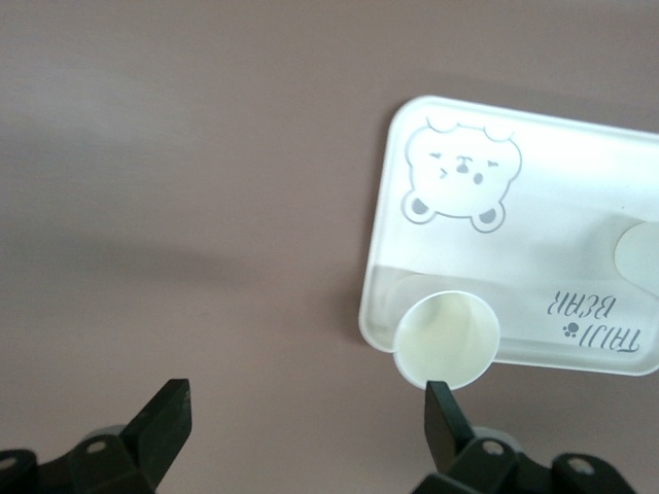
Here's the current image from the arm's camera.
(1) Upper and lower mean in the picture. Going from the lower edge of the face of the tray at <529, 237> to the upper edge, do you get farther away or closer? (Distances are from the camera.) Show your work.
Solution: Normal (right, down, forward): (0.06, 0.20, -0.98)
Result: Closer
